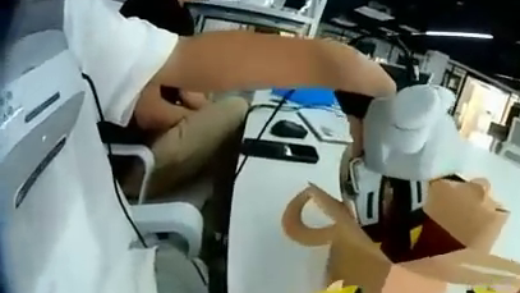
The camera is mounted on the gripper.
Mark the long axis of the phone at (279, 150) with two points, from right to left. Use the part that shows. (319, 155) and (241, 146)
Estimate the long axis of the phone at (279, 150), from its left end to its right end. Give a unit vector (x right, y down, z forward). [0.99, 0.11, -0.03]
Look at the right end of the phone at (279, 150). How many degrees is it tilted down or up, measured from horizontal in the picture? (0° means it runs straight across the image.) 6° down.
